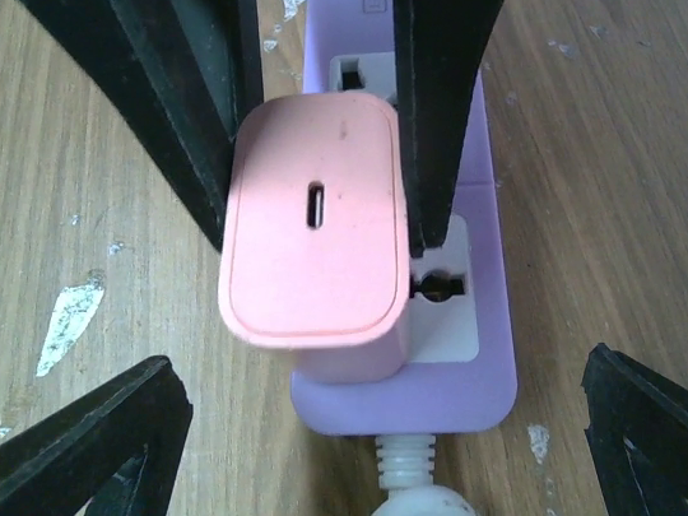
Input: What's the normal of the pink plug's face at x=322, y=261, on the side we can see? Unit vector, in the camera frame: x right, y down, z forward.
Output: [-0.14, -0.32, -0.94]
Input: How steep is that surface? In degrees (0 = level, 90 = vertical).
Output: 3 degrees
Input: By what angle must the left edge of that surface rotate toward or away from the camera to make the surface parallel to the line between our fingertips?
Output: turn it 3 degrees toward the camera
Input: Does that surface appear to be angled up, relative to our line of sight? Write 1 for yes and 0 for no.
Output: 1
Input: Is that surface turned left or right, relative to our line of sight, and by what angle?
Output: 11 degrees left
